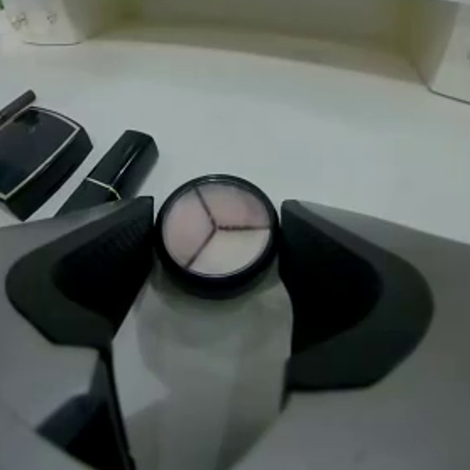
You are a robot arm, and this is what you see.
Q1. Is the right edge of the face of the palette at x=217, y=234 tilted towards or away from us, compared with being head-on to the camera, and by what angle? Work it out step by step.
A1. Normal (right, down, forward): x=0.01, y=-0.25, z=-0.97
Result: Towards us by 3°

